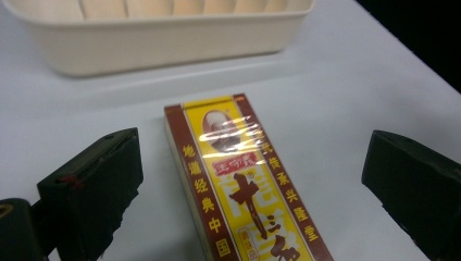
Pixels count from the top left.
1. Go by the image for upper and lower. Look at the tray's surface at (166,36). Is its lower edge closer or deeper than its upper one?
deeper
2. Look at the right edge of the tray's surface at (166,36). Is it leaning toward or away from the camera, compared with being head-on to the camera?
away
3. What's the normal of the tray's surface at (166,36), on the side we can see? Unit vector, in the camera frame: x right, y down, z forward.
(0.38, 0.88, -0.30)
